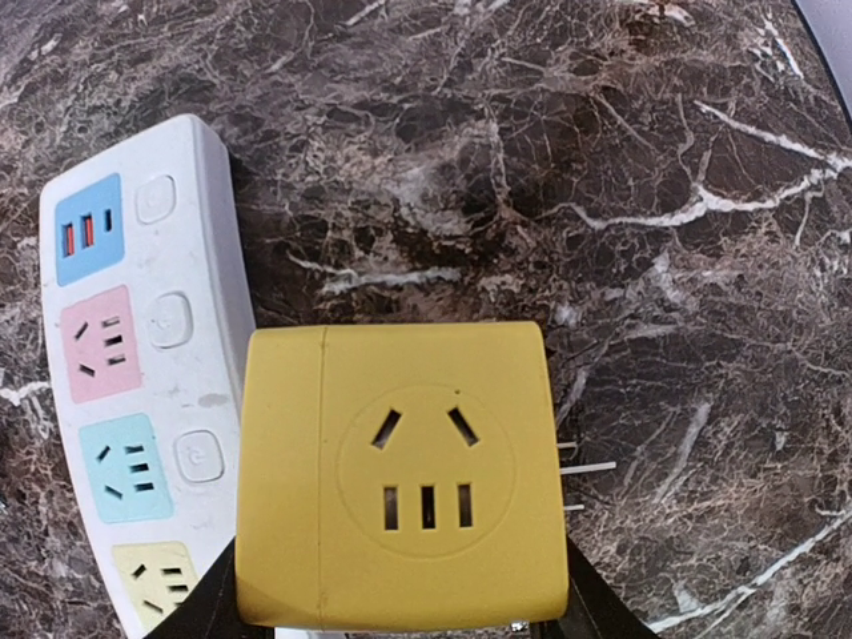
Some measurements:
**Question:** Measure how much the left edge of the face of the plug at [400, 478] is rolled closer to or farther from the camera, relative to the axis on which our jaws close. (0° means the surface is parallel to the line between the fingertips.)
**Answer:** Closer by 1°

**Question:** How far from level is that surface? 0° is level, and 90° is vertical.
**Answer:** 19°

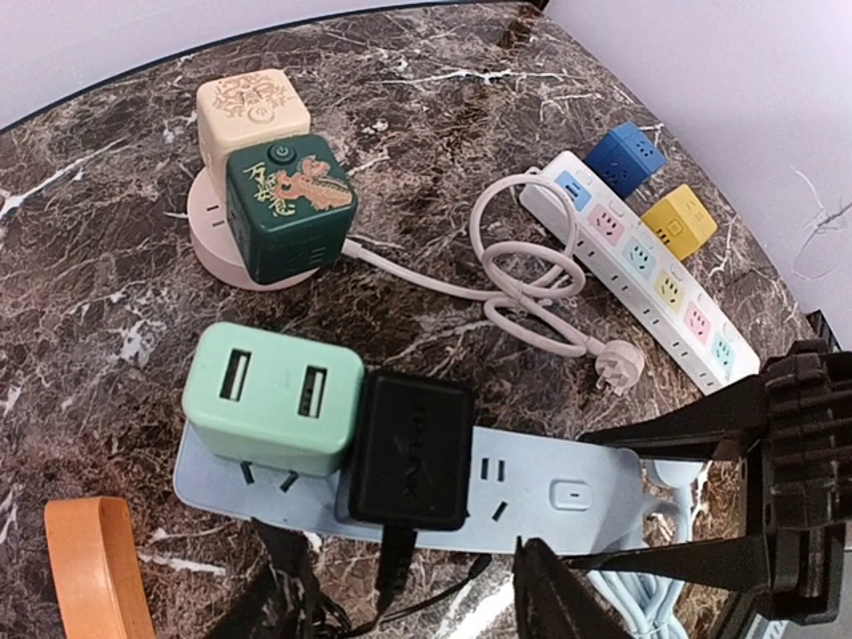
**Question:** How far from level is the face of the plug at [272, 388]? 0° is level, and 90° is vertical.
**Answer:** 6°

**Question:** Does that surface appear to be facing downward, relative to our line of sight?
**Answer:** No

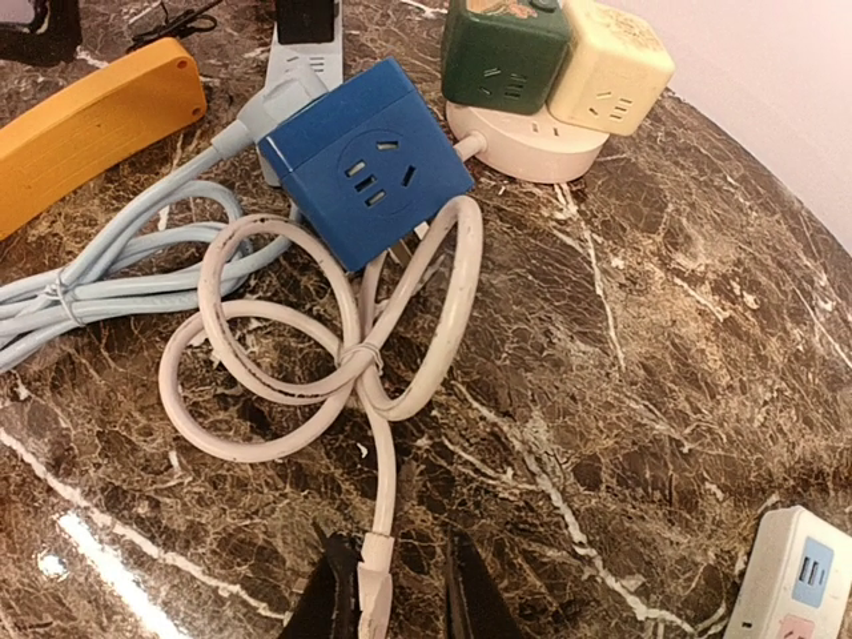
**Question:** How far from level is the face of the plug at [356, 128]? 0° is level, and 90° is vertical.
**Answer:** 40°

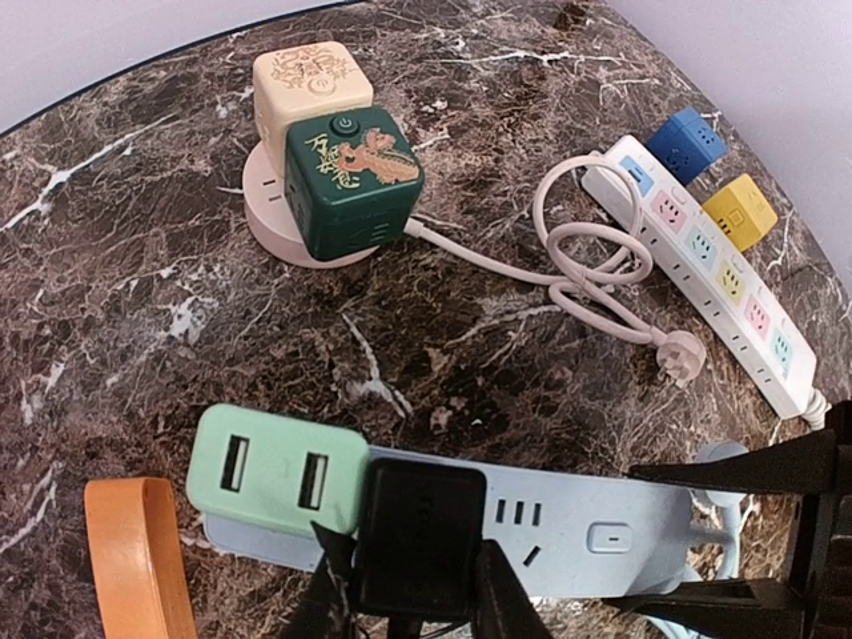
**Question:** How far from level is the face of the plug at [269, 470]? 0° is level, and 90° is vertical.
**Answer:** 6°

